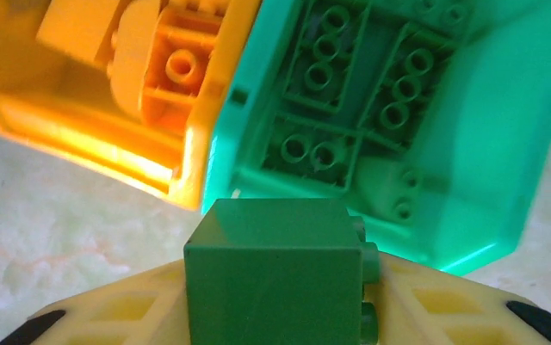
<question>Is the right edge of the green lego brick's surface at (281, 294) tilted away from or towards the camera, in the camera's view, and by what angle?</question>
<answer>2 degrees towards the camera</answer>
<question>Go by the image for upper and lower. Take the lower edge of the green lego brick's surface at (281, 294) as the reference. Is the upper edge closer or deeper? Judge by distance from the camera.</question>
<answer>closer</answer>
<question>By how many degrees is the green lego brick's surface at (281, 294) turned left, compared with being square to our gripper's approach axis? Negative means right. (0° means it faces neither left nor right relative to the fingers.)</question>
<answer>2</answer>
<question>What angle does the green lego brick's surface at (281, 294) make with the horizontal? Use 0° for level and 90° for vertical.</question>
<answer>10 degrees</answer>
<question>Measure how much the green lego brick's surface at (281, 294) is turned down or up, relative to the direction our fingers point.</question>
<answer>17 degrees up</answer>
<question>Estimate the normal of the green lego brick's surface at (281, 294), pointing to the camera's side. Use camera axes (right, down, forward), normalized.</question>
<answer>(-0.04, 0.22, -0.97)</answer>
